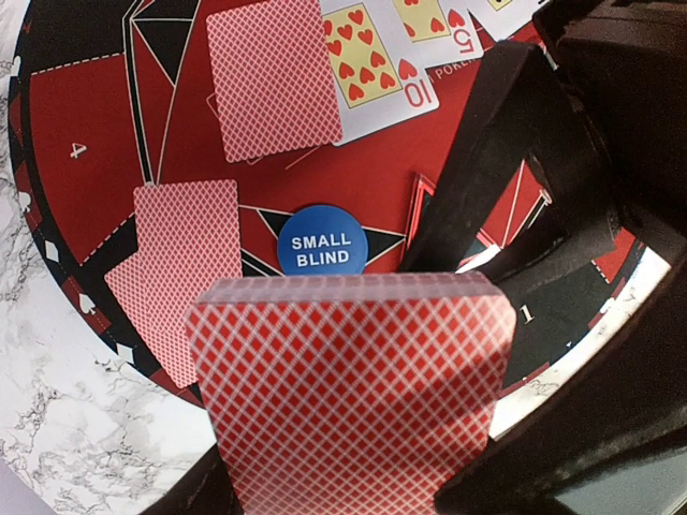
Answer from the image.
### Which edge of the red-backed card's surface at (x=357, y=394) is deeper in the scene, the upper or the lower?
lower

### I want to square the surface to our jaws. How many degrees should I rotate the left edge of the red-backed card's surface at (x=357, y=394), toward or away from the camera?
turn it away from the camera by 1°

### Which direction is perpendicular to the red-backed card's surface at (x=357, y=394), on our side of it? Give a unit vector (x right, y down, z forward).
(-0.01, 0.24, -0.97)

